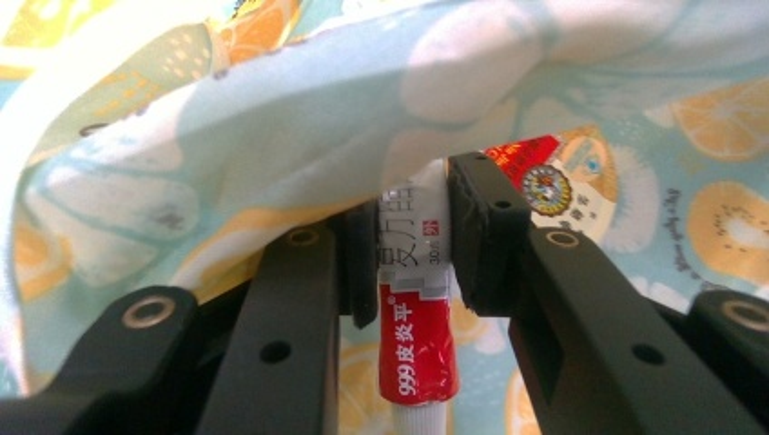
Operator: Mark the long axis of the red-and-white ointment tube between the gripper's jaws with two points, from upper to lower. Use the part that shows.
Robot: (412,161) and (421,434)
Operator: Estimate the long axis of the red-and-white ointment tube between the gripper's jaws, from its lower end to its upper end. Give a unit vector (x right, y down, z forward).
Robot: [-0.02, -0.99, 0.16]
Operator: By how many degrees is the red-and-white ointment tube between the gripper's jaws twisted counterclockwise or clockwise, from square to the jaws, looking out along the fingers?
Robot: 1° counterclockwise
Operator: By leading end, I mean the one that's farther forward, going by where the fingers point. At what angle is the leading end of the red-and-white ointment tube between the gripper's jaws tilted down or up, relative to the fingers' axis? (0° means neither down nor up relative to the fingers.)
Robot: 63° up
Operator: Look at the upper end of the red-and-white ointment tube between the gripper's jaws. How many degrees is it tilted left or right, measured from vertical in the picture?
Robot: 2° left
